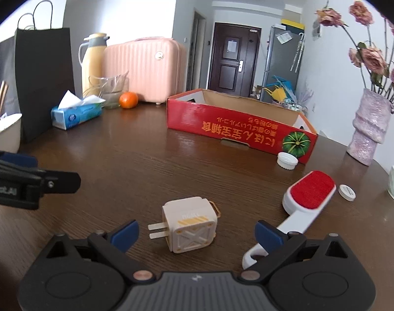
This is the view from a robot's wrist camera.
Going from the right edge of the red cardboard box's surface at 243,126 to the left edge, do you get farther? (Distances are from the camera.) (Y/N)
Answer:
Y
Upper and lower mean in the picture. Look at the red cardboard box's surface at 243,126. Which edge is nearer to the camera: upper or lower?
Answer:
Upper
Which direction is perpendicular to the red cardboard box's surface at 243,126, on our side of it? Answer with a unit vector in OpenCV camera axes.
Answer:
x=-0.35, y=0.46, z=-0.82
